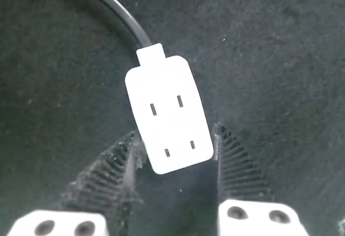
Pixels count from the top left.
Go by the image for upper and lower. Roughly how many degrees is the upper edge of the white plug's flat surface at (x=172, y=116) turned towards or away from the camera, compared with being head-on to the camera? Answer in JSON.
{"direction": "towards", "degrees": 9}

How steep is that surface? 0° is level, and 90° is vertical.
11 degrees

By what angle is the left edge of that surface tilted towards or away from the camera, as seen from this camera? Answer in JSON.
{"direction": "away", "degrees": 2}

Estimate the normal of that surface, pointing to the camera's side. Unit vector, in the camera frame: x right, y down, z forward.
x=-0.03, y=0.17, z=-0.98

